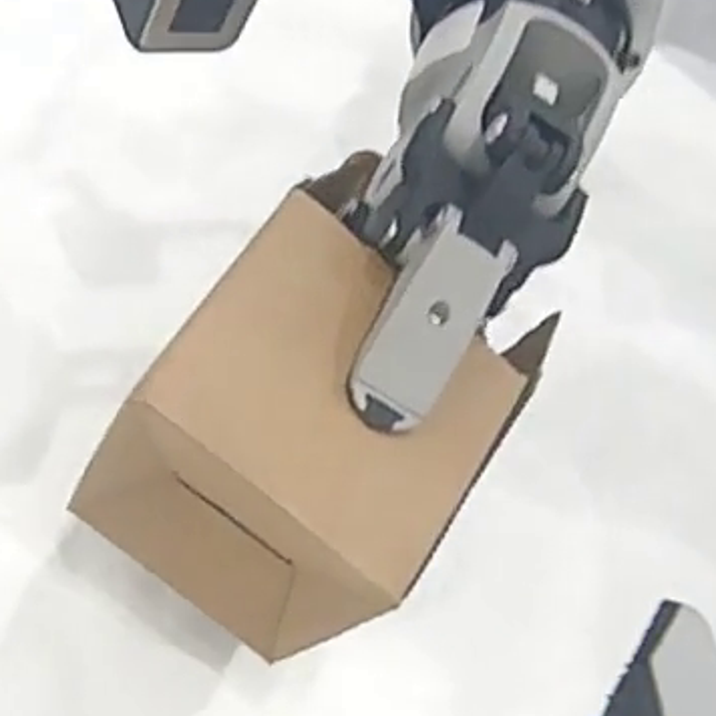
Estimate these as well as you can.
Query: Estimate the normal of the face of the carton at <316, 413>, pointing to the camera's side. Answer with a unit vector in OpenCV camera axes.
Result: [0.45, -0.43, -0.78]
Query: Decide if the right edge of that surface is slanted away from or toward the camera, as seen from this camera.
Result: Away
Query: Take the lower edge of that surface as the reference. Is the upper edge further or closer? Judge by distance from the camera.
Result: Further
